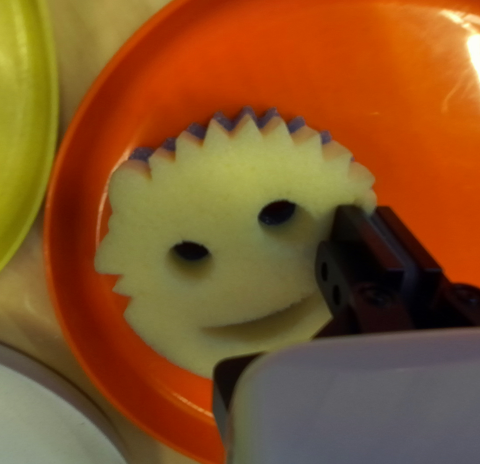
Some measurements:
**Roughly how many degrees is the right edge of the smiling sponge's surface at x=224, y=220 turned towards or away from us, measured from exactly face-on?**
away by 2°

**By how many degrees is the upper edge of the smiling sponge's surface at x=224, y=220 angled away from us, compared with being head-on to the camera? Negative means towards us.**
-26

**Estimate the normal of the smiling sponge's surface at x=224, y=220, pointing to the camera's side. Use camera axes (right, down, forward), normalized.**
[0.05, 0.46, -0.89]

